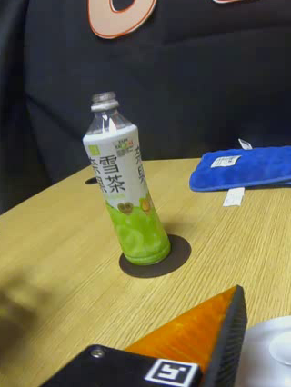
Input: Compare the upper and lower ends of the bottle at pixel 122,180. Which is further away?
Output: the lower end
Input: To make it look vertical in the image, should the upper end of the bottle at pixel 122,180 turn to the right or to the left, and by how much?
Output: turn it to the right by 16 degrees
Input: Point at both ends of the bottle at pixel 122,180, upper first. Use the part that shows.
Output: 104,92 and 153,264
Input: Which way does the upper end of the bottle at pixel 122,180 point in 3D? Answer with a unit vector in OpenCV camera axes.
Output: x=-0.23, y=-0.90, z=-0.38
